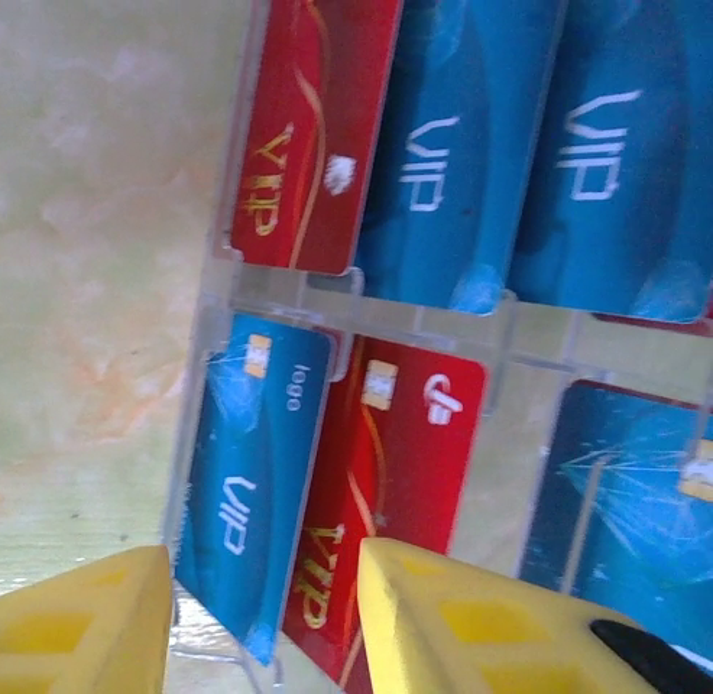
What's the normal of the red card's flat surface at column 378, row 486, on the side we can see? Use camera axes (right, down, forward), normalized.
x=-0.56, y=-0.06, z=-0.82
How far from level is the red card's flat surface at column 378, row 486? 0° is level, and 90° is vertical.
55°
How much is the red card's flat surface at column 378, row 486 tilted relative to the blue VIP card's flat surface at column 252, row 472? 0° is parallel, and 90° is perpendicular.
1°
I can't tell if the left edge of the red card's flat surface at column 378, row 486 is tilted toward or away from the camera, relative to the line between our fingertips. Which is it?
away
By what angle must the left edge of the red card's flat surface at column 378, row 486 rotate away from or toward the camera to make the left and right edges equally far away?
turn it 33° toward the camera
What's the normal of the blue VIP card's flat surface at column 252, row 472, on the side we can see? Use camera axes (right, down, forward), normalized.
x=-0.57, y=-0.07, z=-0.82
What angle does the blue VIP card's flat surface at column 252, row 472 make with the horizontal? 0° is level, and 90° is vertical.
56°
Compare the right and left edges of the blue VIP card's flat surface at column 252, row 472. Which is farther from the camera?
left
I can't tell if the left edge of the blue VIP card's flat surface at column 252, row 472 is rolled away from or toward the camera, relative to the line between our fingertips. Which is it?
away
